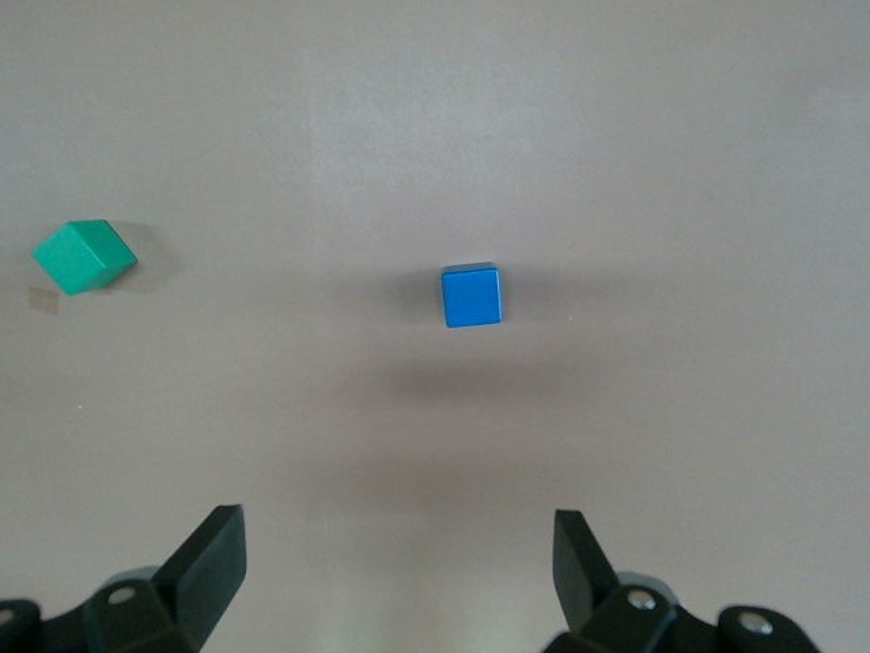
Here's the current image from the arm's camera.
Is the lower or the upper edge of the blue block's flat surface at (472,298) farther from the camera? lower
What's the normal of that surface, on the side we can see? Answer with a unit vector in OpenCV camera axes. (-0.04, 0.23, -0.97)
